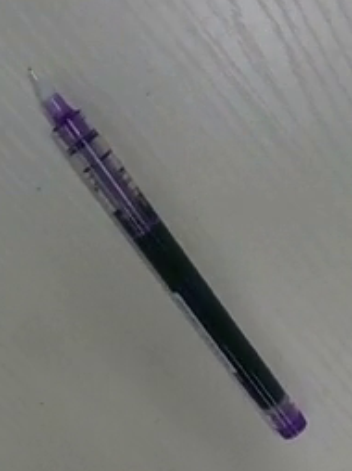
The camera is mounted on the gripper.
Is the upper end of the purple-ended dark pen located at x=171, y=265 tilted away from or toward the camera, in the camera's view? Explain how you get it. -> Ends: upper x=28, y=71; lower x=296, y=435
Axis, lower to upper (right, down, forward): [-0.59, -0.80, -0.14]
Result: Toward
